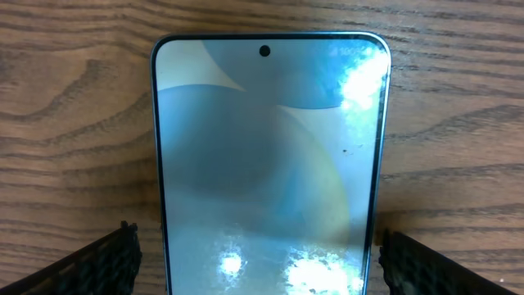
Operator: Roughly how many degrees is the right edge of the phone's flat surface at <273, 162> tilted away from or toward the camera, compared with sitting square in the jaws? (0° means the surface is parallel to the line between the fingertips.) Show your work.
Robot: Normal (right, down, forward): (-0.08, 0.21, -0.98)
Line between the fingertips: (1.00, 0.01, 0.00)
Result: Toward by 4°
